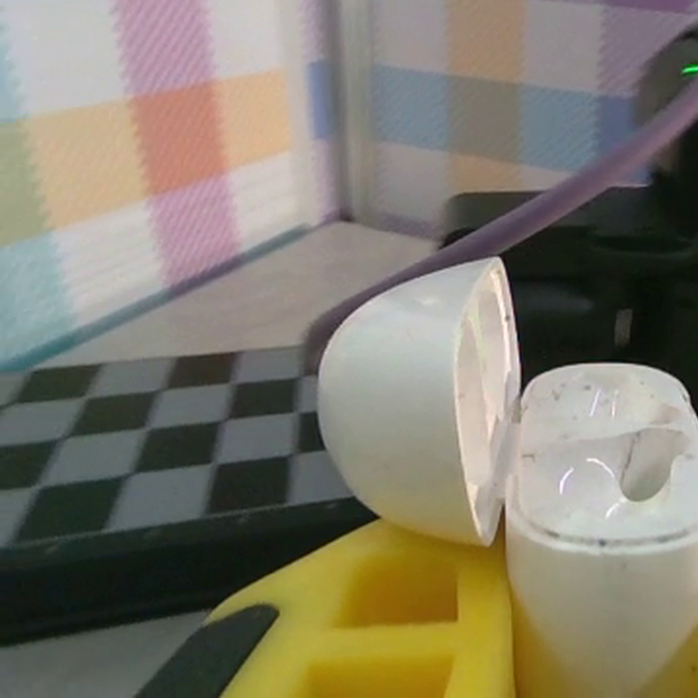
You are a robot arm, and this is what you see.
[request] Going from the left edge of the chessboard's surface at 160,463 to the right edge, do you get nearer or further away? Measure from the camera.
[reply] Nearer
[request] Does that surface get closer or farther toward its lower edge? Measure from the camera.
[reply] Closer
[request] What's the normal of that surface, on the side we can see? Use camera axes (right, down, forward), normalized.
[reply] x=-0.08, y=-0.86, z=-0.50
